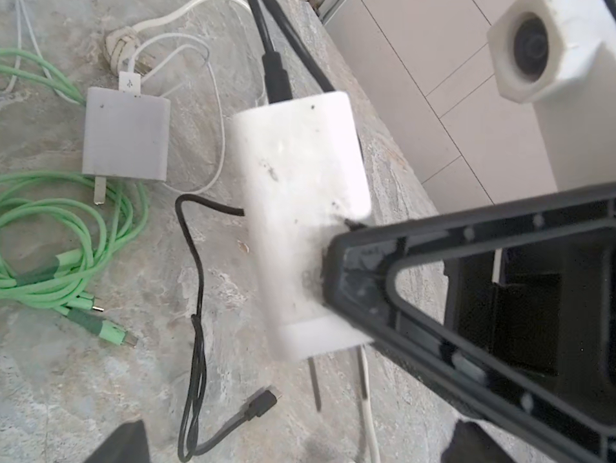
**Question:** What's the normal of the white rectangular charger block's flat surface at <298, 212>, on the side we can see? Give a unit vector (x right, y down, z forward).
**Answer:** (0.06, 0.00, -1.00)

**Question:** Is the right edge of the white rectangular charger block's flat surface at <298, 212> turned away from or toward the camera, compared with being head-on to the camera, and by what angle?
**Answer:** Away by 2°.

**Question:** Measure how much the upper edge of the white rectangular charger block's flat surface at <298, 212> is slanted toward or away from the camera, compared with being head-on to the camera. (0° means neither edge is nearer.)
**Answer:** Away by 2°.

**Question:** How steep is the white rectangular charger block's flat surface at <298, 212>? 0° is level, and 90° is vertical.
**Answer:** 48°.

